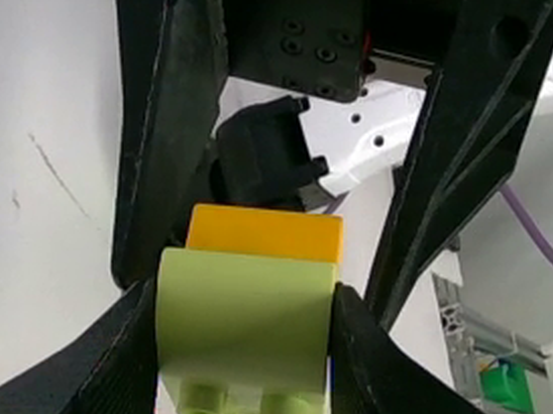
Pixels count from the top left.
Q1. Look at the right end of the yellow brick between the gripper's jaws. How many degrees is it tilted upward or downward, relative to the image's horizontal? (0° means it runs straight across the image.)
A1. 6° down

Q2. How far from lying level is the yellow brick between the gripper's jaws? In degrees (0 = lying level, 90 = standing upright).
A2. 52°

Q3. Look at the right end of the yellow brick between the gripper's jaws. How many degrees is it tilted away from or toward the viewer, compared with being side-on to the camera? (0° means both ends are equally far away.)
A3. 8° toward

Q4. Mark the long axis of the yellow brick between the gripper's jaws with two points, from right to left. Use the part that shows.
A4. [342, 242] and [188, 225]

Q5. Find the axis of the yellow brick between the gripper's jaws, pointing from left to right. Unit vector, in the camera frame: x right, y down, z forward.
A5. [0.99, 0.11, -0.12]

